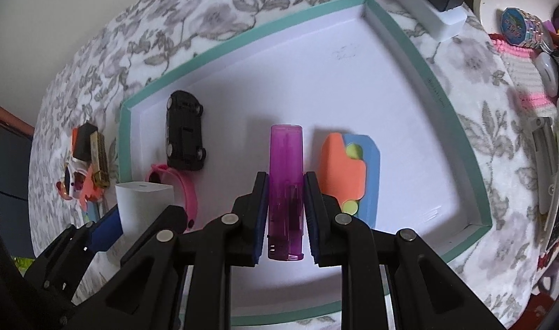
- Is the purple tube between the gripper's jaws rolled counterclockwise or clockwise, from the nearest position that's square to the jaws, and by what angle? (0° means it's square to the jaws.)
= clockwise by 2°
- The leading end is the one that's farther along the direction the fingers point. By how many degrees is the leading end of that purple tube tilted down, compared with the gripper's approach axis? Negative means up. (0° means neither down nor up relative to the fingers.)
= -53
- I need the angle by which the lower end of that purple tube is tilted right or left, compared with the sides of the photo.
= left by 1°
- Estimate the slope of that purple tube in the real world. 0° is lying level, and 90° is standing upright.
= 2°
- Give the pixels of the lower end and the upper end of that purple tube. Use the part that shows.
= (284, 260) and (288, 124)
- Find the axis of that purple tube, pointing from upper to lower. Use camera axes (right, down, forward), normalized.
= [-0.03, 0.98, -0.18]
